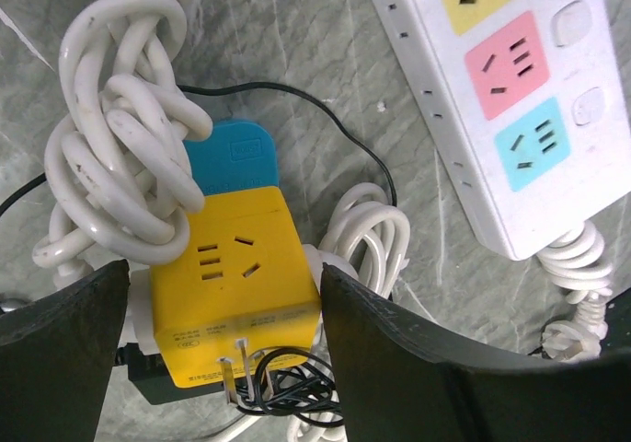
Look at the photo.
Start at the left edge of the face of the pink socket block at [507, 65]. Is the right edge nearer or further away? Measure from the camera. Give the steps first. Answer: Normal (right, down, forward): (0.34, 0.35, -0.88)
Result: Further away
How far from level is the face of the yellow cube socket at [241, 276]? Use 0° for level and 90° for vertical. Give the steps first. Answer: Normal (right, down, forward): (0.12, -0.55, -0.83)
Up: (0.34, 0.35, -0.87)
Result: 55 deg
